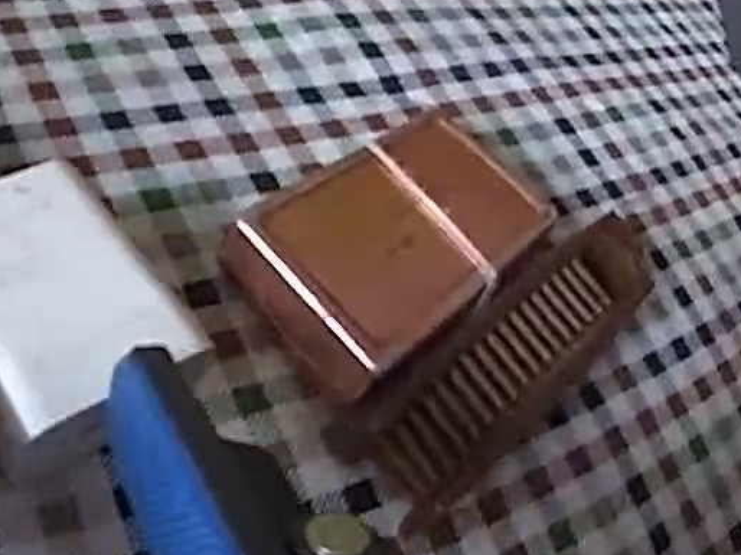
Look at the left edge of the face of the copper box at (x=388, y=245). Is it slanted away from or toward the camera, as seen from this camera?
toward
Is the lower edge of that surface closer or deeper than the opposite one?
closer
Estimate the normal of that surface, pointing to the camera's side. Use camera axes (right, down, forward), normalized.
[0.39, -0.61, -0.69]
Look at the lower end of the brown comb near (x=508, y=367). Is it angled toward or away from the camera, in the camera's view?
toward
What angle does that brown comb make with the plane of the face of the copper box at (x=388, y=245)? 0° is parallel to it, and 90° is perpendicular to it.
1°
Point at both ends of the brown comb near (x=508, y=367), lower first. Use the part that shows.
(x=367, y=497) and (x=635, y=224)
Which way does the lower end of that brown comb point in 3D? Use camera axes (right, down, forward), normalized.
[-0.61, 0.41, -0.68]
